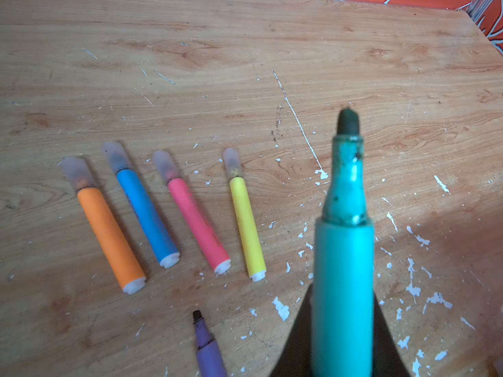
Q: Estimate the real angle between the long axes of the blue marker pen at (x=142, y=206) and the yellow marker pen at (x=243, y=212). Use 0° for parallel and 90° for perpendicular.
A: 19°.
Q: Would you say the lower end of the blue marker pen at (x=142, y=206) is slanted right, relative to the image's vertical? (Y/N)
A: Y
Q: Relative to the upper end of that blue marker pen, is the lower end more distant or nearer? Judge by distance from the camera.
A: Nearer.
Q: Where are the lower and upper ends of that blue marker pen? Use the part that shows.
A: (x=173, y=265) and (x=109, y=141)
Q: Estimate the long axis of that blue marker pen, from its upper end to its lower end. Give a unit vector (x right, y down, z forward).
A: x=0.53, y=0.76, z=-0.37
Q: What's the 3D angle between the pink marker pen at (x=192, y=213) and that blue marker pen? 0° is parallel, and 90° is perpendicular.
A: 1°.
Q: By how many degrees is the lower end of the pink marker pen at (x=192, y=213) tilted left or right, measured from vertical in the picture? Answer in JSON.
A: {"direction": "right", "degrees": 30}
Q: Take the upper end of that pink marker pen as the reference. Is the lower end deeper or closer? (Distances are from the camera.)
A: Closer.
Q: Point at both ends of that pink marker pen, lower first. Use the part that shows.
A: (x=225, y=271) and (x=156, y=151)
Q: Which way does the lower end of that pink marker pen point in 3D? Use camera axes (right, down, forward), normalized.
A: x=0.53, y=0.77, z=-0.36
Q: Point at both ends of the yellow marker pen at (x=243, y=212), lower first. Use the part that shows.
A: (x=259, y=280) and (x=229, y=148)
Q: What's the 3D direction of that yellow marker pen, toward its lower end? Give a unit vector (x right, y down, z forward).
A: x=0.23, y=0.88, z=-0.42
